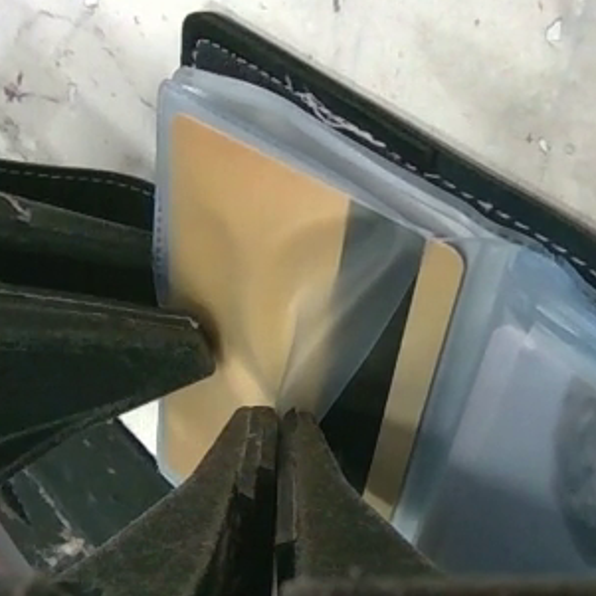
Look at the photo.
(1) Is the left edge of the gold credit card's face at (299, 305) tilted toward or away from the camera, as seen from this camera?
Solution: away
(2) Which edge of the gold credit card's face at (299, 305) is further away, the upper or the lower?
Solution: lower
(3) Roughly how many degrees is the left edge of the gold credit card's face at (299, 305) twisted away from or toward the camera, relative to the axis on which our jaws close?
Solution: 41 degrees away
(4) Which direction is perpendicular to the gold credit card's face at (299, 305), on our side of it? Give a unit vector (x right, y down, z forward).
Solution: (-0.67, 0.32, -0.67)
